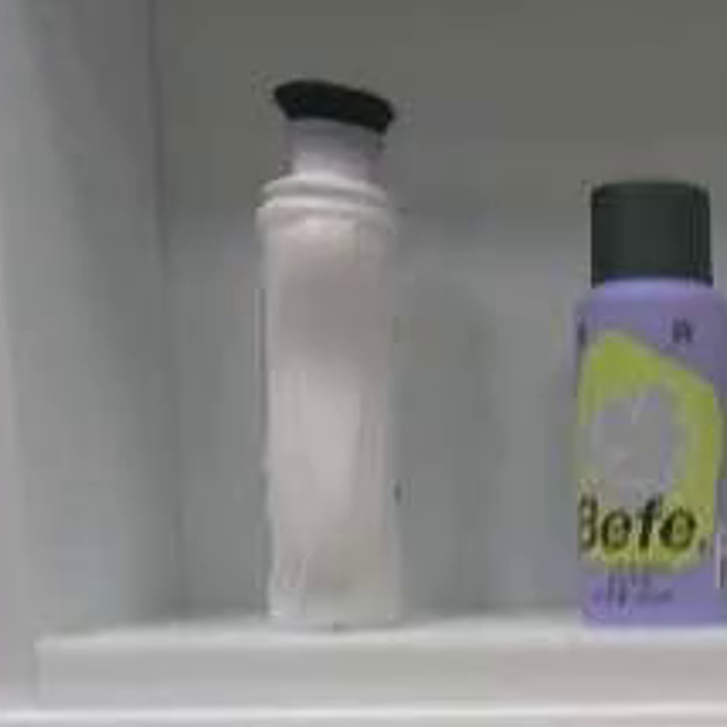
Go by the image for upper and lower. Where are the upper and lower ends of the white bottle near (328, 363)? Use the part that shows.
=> (316, 81) and (341, 625)
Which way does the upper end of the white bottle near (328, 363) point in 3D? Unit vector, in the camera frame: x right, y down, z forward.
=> (-0.01, -0.99, 0.11)
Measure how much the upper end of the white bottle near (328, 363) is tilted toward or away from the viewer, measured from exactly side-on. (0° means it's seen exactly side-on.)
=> 7 deg away.
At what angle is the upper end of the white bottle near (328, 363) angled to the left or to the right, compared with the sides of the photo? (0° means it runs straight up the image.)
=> 3 deg left.
